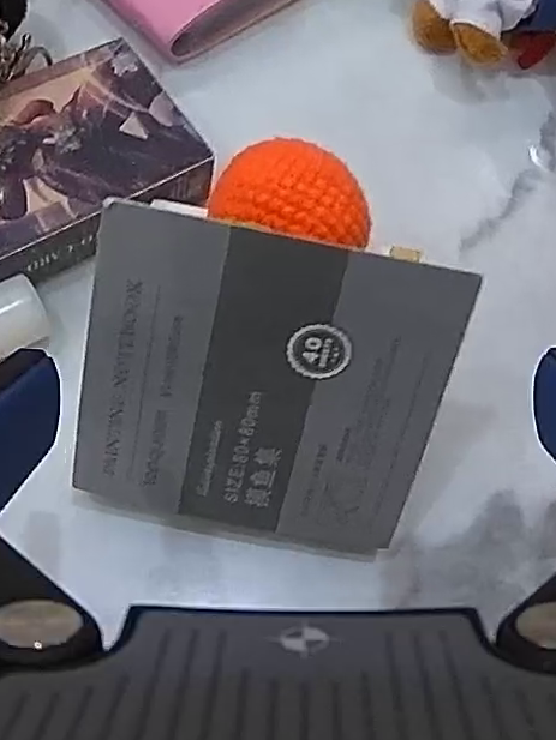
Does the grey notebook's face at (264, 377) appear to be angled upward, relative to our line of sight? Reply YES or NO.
NO
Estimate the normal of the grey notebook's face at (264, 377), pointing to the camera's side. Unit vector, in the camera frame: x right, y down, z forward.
x=-0.05, y=0.51, z=-0.86
